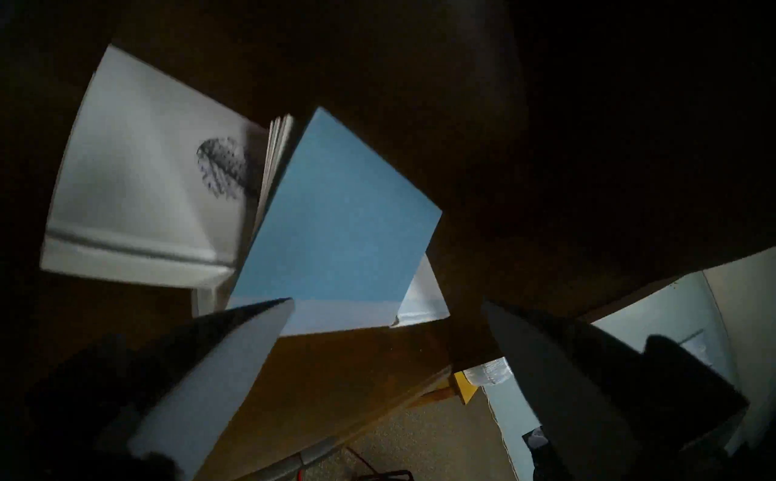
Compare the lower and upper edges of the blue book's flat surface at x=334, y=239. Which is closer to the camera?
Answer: upper
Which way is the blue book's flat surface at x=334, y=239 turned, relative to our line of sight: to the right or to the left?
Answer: right
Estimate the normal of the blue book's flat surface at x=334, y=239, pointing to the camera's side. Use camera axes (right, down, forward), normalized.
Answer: (0.77, 0.40, -0.50)
